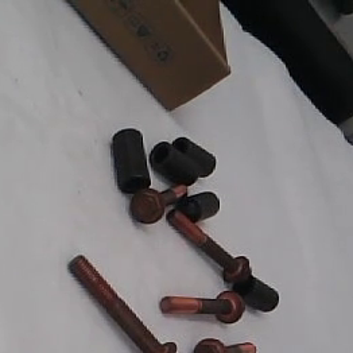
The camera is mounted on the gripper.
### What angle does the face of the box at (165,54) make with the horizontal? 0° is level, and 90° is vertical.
89°

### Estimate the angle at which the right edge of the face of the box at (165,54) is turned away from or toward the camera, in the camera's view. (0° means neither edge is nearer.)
away from the camera by 3°

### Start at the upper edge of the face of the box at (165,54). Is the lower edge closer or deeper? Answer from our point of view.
deeper

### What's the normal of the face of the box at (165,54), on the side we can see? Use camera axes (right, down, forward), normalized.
x=0.05, y=0.71, z=-0.71

